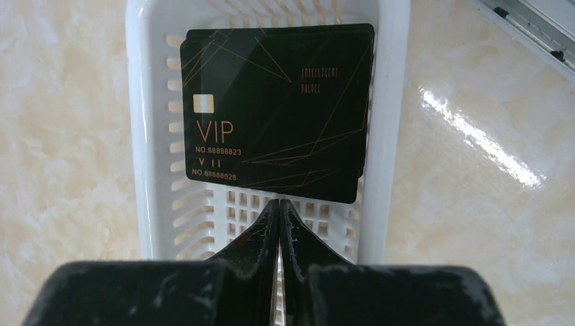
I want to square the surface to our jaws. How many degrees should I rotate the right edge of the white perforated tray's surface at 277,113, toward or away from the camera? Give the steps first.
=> Normal (right, down, forward): (-0.28, 0.21, -0.94)
Line between the fingertips: (1.00, 0.01, 0.01)
Result: turn it away from the camera by 17°
